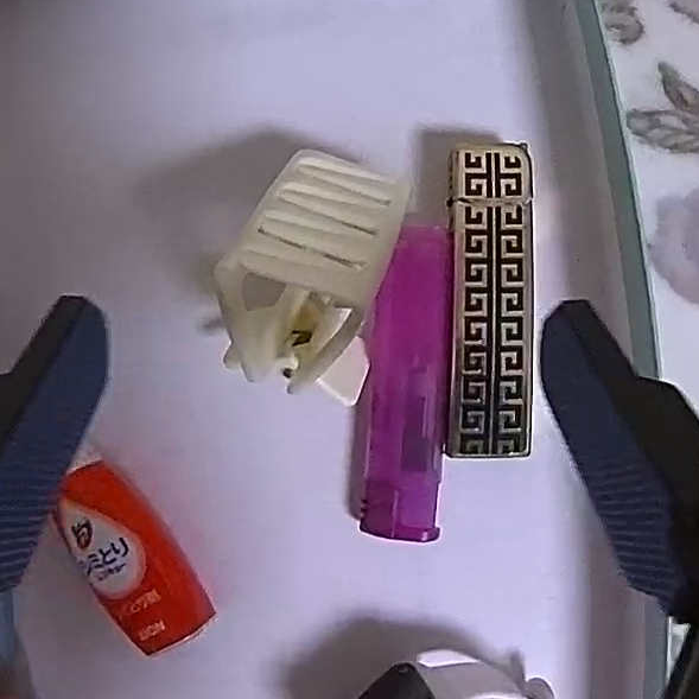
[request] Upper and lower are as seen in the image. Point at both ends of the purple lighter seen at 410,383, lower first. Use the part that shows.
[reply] 394,539 and 422,225
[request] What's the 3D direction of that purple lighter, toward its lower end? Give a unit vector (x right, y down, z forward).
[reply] x=-0.09, y=1.00, z=-0.02
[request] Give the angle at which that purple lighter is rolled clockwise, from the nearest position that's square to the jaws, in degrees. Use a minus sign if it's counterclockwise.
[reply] 7
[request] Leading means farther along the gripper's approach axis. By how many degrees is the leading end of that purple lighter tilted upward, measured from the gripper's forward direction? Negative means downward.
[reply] 55
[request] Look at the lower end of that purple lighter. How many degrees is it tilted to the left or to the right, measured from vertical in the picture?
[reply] left by 5°
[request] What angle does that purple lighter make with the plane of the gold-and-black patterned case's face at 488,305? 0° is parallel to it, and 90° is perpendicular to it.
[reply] 0°
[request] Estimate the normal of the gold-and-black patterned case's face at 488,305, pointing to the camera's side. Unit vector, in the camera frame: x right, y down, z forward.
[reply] x=-0.05, y=-0.02, z=-1.00
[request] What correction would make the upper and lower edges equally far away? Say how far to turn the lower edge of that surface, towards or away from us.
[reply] turn it away from us by 5°
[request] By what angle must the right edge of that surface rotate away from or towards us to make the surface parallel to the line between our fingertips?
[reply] turn it away from us by 6°
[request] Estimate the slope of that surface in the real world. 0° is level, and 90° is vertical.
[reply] 1°
